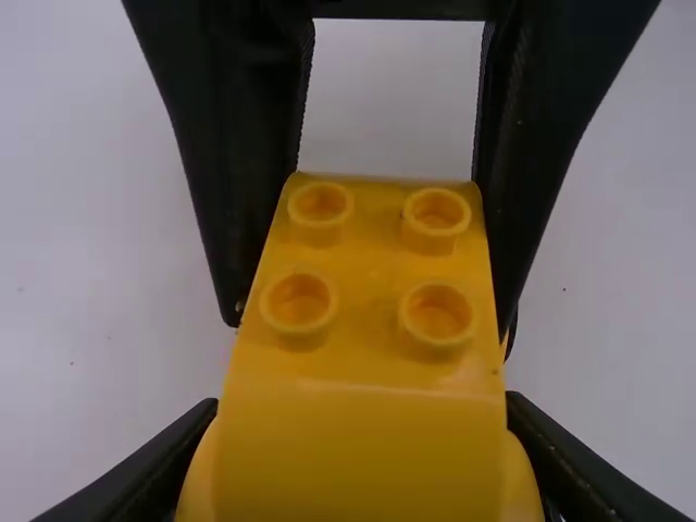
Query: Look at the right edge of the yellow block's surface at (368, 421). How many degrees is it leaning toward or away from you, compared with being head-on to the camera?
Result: toward by 1°
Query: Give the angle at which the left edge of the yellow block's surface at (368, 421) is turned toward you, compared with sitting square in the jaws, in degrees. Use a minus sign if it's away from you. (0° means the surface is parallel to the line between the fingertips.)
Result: -2
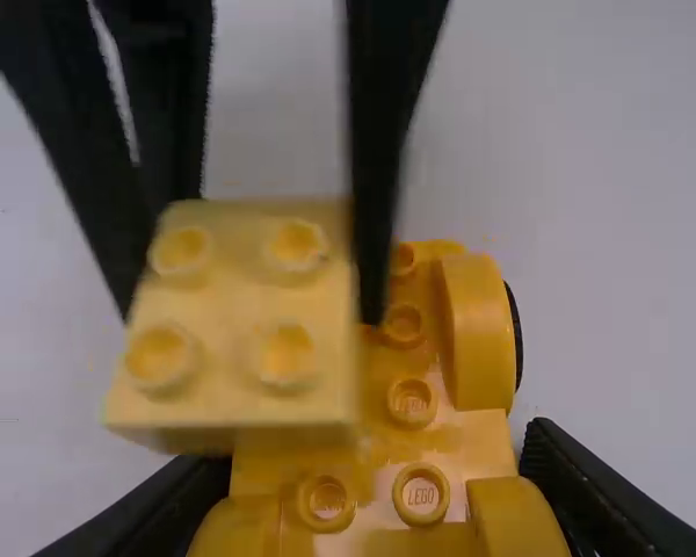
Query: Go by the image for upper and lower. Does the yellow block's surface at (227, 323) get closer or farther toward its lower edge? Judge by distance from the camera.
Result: closer
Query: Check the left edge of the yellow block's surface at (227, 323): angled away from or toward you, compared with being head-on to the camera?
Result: away
